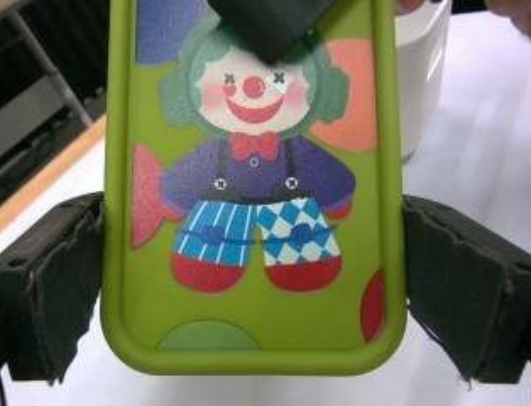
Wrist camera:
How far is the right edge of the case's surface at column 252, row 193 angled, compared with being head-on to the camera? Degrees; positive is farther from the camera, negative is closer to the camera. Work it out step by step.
Normal (right, down, forward): [0.12, -0.17, -0.98]
Result: 5
